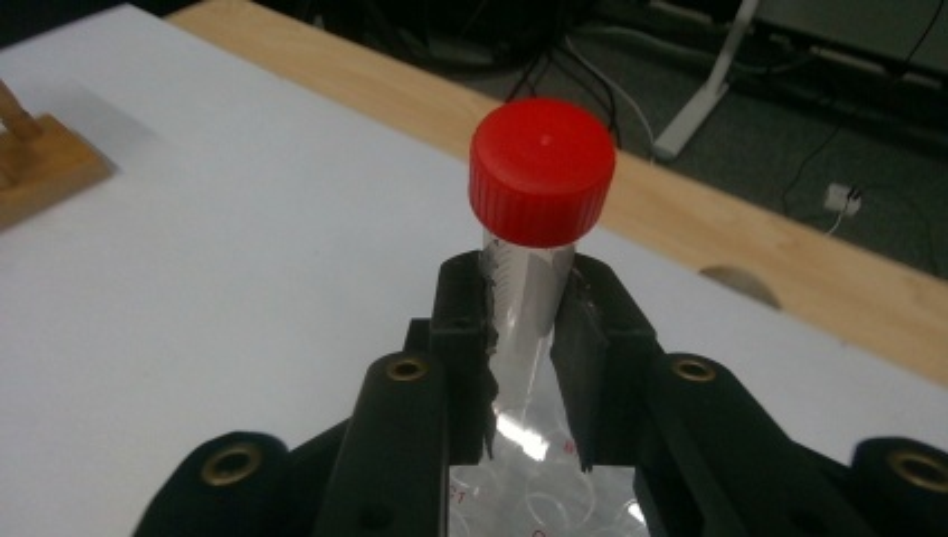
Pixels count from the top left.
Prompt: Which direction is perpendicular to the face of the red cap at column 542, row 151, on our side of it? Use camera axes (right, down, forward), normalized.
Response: [0.01, -0.49, -0.87]

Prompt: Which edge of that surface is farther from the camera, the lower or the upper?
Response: The upper edge.

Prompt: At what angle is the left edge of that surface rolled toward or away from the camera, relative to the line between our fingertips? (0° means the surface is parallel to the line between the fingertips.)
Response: 0 degrees.

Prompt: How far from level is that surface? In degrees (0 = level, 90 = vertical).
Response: 9 degrees.

